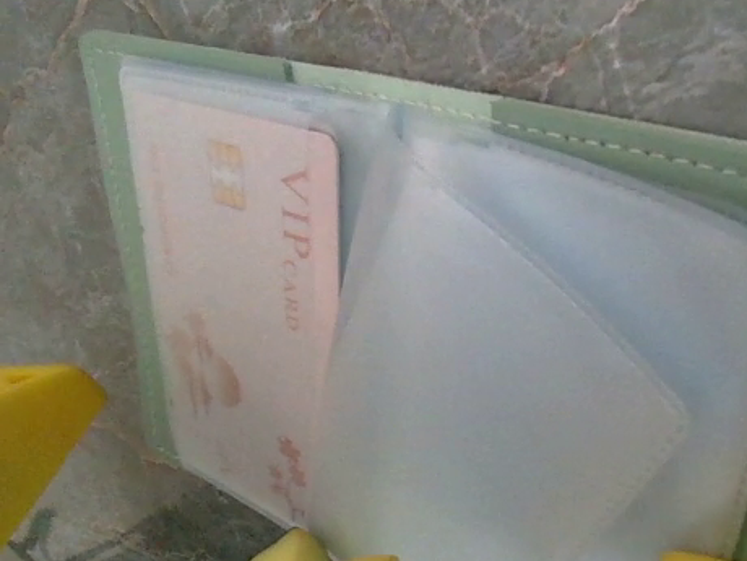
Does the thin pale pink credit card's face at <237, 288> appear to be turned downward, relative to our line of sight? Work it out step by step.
Normal (right, down, forward): [-0.67, 0.25, -0.70]
Result: yes

